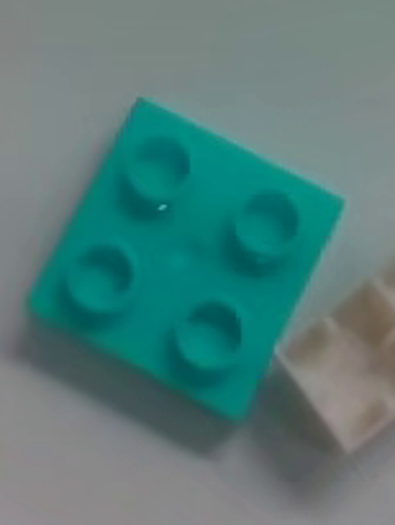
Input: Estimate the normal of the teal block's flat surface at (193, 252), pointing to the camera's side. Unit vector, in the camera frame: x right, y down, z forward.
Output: x=-0.02, y=-0.17, z=-0.99
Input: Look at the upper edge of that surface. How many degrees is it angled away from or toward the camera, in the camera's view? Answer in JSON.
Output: {"direction": "away", "degrees": 10}
